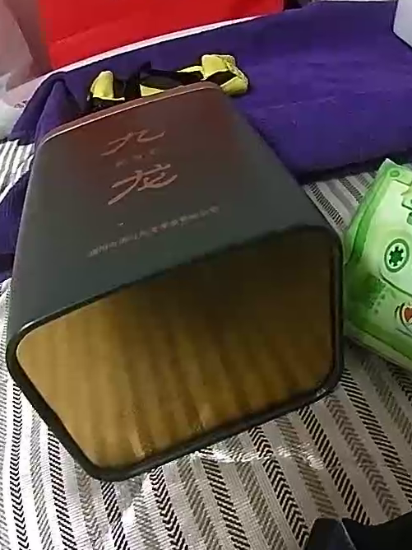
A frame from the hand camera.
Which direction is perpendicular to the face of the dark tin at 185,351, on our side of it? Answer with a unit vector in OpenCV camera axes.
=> x=0.24, y=0.58, z=-0.78
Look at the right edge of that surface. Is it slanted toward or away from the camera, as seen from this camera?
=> away
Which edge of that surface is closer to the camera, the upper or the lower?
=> upper
